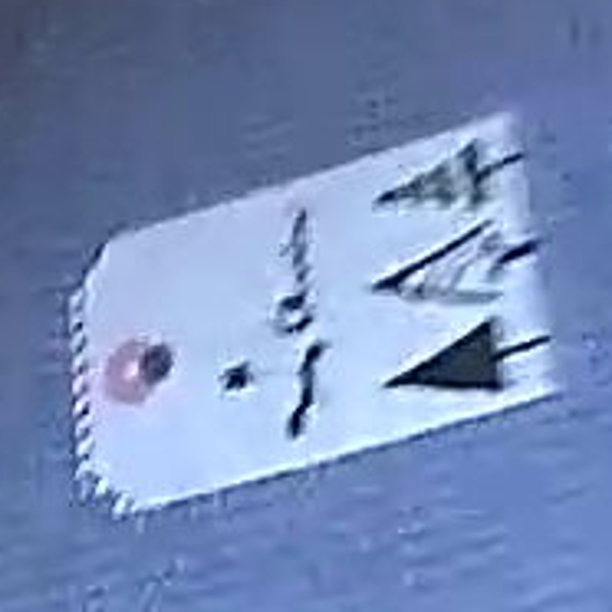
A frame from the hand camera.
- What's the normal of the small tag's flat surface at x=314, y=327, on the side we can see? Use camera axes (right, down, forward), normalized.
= x=-0.44, y=-0.43, z=-0.79
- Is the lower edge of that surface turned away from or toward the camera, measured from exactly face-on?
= Toward
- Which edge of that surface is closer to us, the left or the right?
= Right
